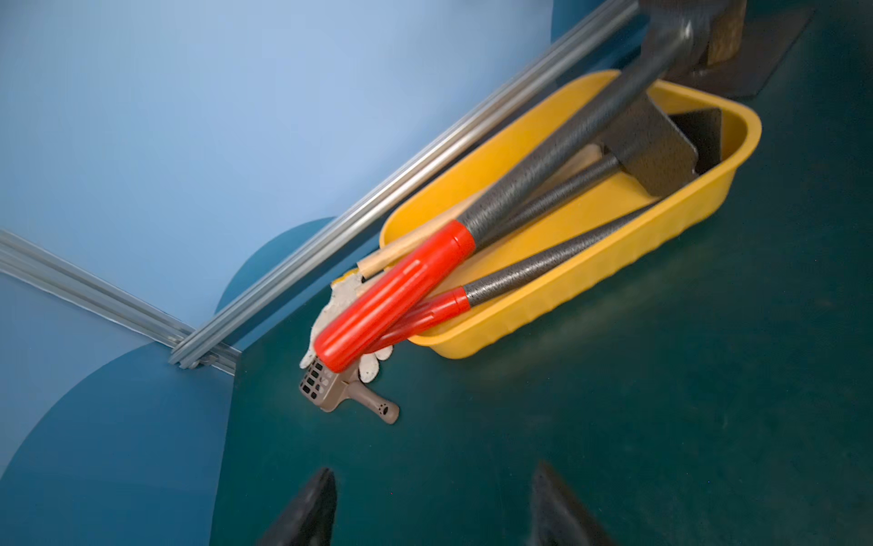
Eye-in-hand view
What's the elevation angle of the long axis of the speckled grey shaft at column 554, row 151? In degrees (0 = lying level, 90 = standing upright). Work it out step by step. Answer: Ends: left column 465, row 230; right column 690, row 32
Axis, right to left (right, down, forward): [-0.76, 0.63, -0.18]
Up: [-0.47, -0.57, -0.67]
Result: 7 degrees
